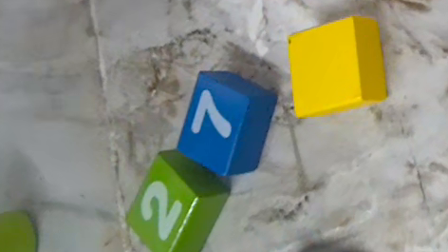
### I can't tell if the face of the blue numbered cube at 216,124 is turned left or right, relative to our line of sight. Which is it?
left

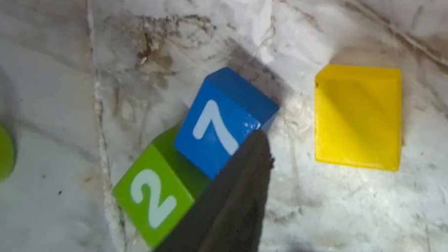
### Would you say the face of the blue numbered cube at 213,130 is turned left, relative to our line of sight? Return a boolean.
true

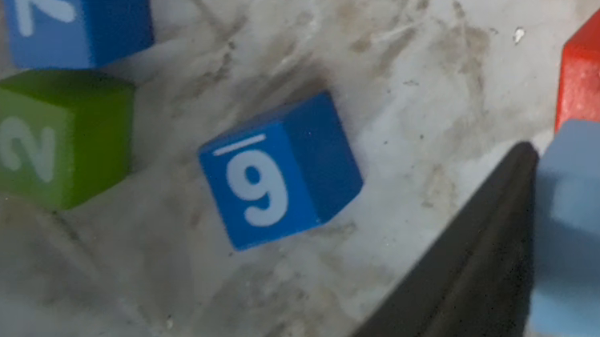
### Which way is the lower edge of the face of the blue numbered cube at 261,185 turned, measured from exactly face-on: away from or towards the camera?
away

